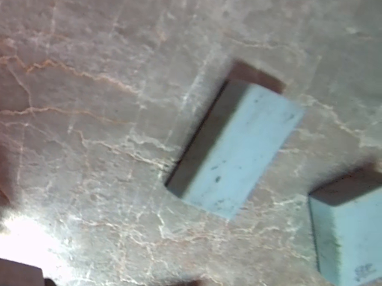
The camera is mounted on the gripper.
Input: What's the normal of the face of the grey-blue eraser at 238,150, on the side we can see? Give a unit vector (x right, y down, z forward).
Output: [0.62, 0.33, -0.71]
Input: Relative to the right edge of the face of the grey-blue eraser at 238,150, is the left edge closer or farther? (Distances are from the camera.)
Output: Closer.
